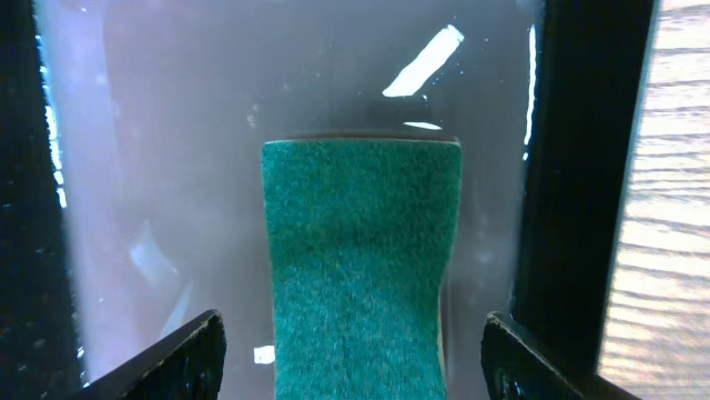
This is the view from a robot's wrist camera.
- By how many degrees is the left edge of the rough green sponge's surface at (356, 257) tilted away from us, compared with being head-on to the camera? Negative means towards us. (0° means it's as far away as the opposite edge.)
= 5
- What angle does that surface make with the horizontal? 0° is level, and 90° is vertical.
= 2 deg.
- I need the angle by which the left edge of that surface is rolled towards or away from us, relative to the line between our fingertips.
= 5 deg away.
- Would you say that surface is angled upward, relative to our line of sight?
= No.
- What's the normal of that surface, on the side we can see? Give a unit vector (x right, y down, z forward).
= [-0.08, 0.16, -0.98]
